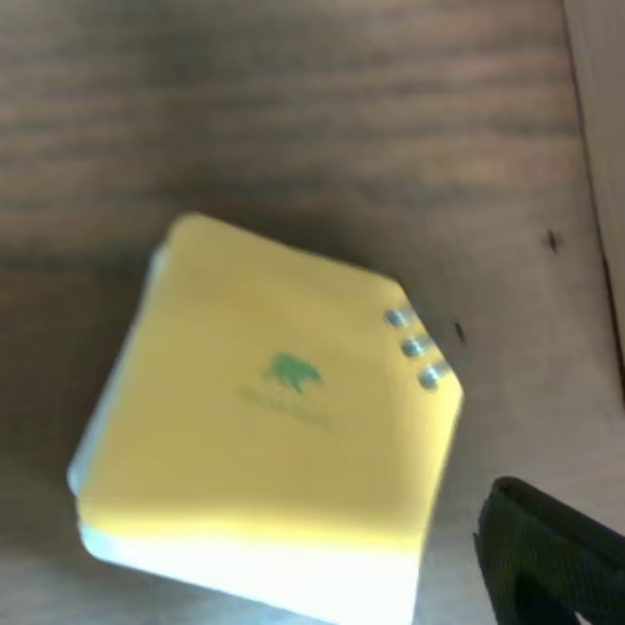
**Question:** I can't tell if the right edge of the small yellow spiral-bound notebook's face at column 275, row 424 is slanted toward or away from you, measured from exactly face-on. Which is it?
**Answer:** Away from me

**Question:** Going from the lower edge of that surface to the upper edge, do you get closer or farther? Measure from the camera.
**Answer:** Farther

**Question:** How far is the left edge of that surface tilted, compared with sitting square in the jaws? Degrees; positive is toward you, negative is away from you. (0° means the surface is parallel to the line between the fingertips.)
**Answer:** 5

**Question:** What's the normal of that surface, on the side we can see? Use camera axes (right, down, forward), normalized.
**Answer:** [0.26, -0.34, -0.90]

